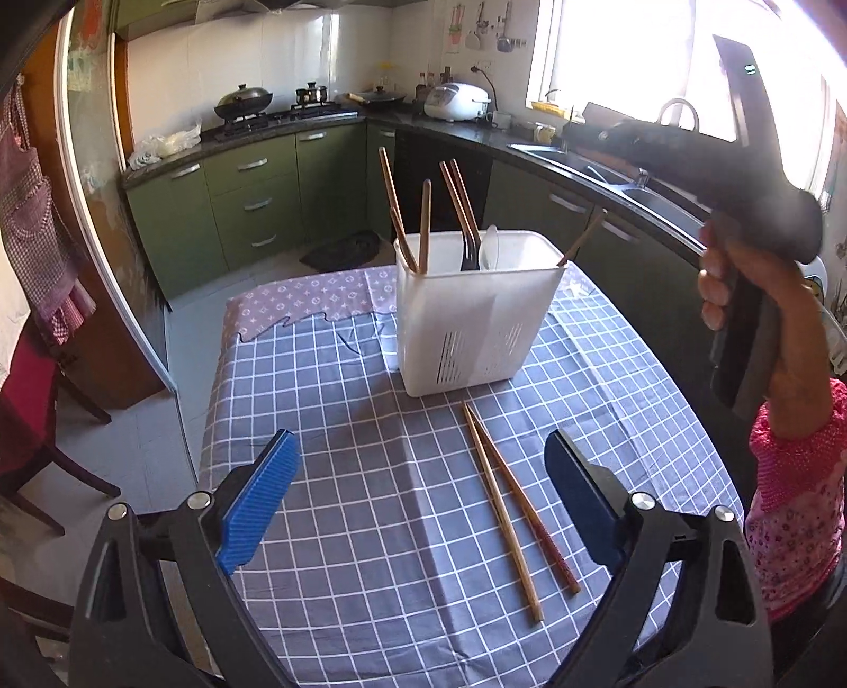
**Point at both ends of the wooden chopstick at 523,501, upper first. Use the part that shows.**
468,406 and 577,593

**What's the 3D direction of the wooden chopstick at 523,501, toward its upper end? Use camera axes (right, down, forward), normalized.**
(-0.40, -0.69, 0.61)

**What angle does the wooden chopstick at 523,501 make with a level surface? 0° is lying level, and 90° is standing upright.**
0 degrees

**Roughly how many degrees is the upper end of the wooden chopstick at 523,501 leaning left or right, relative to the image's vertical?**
left by 30 degrees

